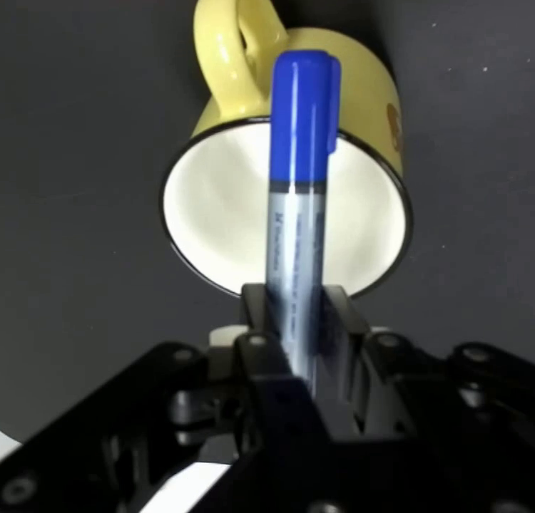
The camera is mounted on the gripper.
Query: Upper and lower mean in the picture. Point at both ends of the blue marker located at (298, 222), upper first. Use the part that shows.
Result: (305, 50) and (292, 385)
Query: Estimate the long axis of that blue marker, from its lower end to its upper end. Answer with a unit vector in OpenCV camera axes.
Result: x=0.02, y=-0.98, z=-0.21
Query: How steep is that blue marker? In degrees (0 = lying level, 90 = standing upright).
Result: 34 deg
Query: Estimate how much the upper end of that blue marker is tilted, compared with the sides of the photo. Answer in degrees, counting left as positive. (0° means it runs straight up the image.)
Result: -2
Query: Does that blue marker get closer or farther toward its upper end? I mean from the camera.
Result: closer
